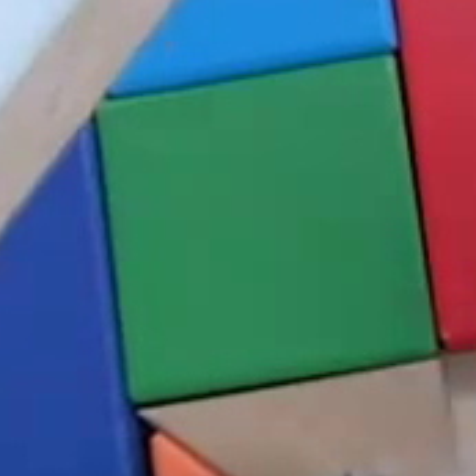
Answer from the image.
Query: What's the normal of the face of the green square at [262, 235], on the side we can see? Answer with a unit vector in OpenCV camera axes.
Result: x=-0.20, y=-0.15, z=-0.97
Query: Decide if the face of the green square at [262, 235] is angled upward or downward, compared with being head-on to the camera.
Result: up
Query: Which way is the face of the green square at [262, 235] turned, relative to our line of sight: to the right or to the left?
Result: left
